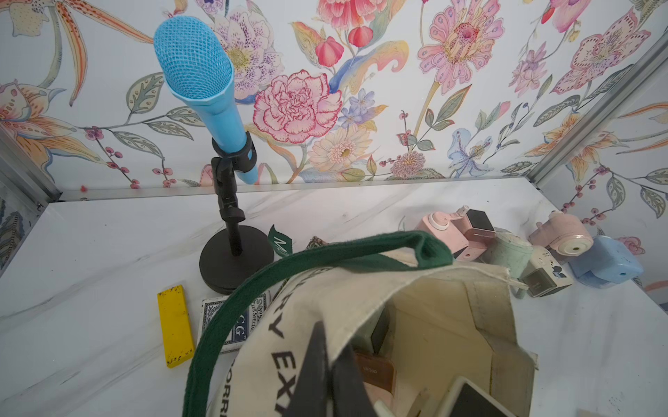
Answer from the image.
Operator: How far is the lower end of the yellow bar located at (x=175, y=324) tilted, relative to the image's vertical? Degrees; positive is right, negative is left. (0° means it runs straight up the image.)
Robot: 7
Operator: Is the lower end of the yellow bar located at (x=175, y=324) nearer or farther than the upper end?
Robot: Nearer.
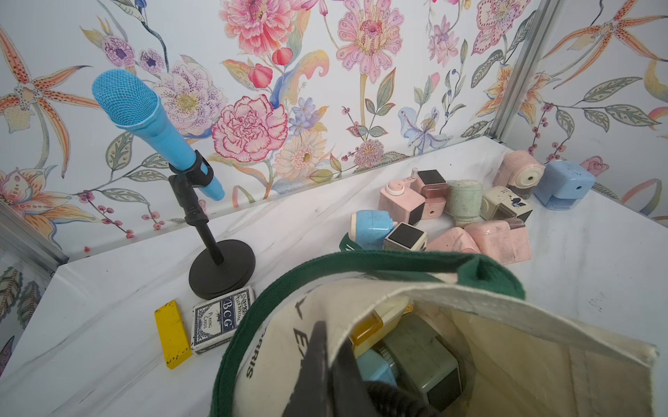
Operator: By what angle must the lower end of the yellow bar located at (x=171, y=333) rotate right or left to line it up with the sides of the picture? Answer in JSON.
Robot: {"turn": "left", "degrees": 13}
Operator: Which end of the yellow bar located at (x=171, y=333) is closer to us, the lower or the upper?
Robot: Lower.
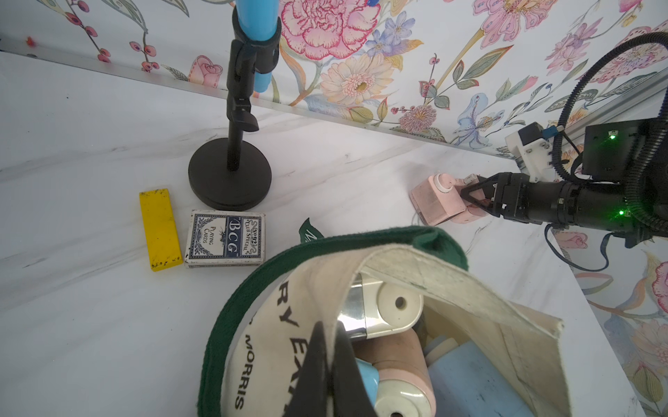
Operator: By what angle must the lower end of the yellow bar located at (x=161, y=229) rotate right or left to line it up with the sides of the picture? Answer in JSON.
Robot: {"turn": "left", "degrees": 11}
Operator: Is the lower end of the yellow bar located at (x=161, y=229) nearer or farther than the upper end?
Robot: Nearer.
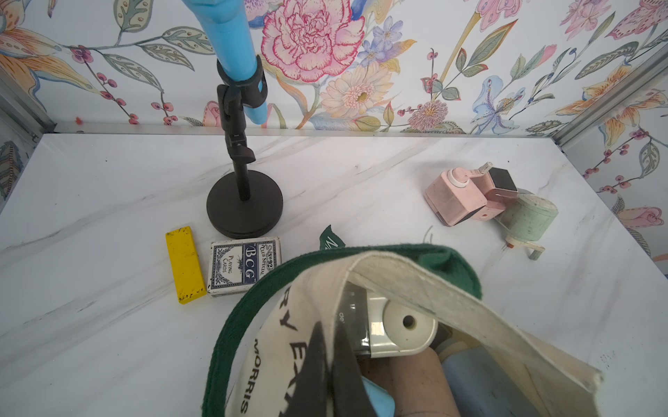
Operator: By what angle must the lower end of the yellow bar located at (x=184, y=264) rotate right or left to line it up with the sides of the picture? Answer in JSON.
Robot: {"turn": "left", "degrees": 11}
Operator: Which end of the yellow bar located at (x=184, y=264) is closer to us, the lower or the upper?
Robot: Lower.
